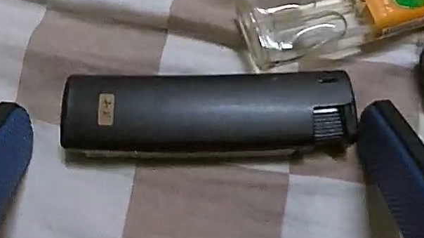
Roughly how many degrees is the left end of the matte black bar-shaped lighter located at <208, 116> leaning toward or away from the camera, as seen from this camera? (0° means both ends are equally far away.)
3 degrees toward the camera

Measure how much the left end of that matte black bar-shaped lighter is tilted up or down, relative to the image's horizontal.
2 degrees down

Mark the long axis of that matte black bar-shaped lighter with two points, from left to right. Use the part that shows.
<60, 117> and <355, 106>

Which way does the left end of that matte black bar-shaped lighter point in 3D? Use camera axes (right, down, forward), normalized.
[-1.00, 0.04, -0.06]

